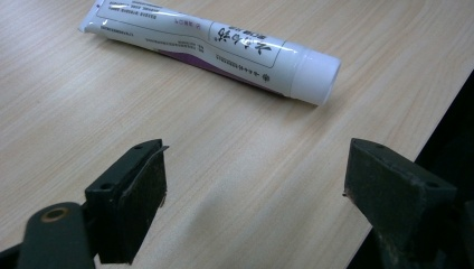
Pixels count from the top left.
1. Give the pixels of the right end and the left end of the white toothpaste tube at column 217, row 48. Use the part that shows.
column 333, row 83 and column 81, row 7
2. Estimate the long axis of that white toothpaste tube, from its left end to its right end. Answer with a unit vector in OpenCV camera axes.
(0.86, 0.38, -0.35)
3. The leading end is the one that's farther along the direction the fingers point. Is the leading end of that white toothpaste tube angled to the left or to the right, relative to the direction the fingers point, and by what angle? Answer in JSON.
{"direction": "left", "degrees": 63}
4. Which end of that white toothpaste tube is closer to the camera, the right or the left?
The right end
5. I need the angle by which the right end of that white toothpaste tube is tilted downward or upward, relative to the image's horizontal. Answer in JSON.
{"direction": "down", "degrees": 17}
